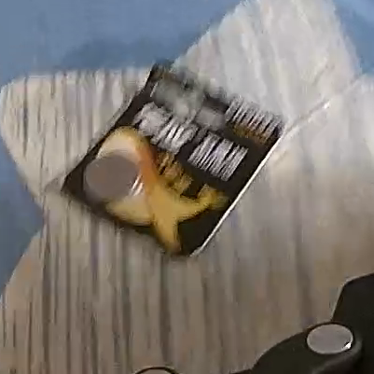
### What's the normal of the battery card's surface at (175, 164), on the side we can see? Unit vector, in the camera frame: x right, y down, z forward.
[-0.16, -0.58, -0.80]

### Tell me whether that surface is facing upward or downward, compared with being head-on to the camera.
Up

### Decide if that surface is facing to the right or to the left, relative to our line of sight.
Left

